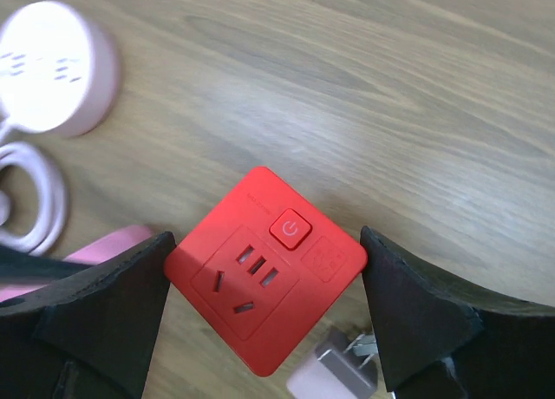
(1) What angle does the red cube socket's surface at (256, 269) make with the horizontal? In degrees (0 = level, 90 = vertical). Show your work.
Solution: Normal (right, down, forward): (-0.17, -0.33, -0.93)
Up: (-0.29, 0.05, -0.95)
Result: 23°
